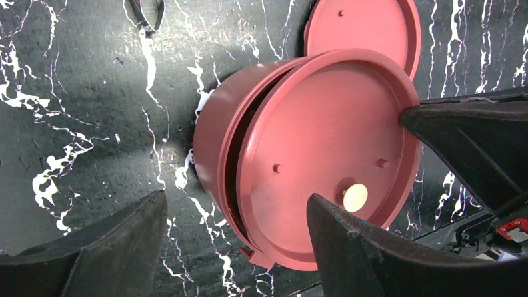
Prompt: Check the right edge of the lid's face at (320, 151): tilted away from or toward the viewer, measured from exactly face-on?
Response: Away from the viewer.

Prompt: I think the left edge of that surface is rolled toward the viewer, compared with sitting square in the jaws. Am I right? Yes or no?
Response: Yes.

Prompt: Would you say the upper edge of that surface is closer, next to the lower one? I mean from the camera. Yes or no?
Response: Yes.

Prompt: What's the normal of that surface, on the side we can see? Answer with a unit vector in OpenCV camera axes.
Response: x=0.46, y=0.24, z=-0.85

